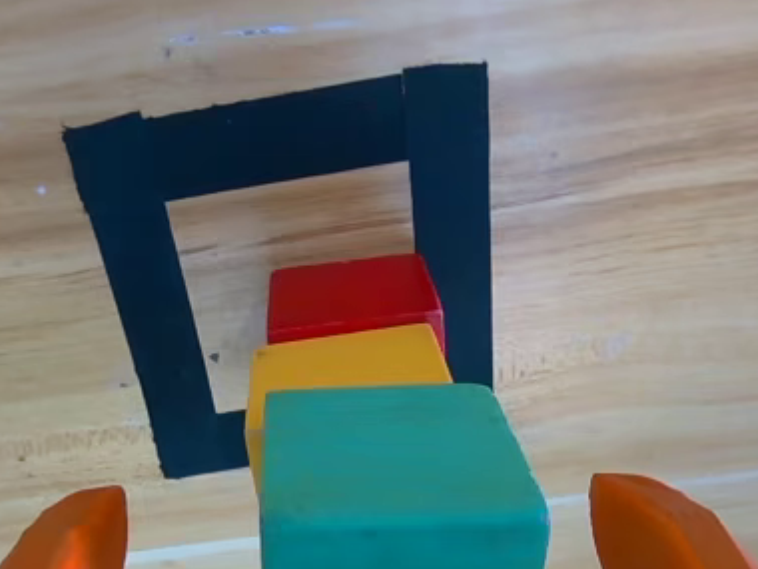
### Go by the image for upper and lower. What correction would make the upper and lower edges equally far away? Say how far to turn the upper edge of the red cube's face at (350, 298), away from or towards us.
Turn it towards us by 68°

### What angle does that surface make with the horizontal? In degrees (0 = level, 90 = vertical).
89°

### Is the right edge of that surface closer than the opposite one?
Yes

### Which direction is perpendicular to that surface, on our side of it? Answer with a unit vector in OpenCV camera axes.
(-0.08, -0.93, -0.37)

